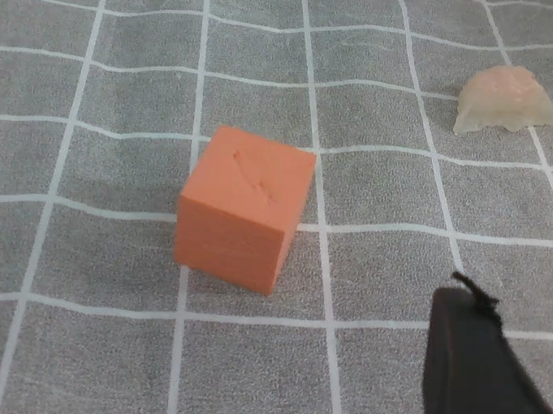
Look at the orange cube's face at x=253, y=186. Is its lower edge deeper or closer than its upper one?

Closer.

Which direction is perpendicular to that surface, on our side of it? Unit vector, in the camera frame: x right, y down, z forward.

(0.15, -0.65, -0.75)

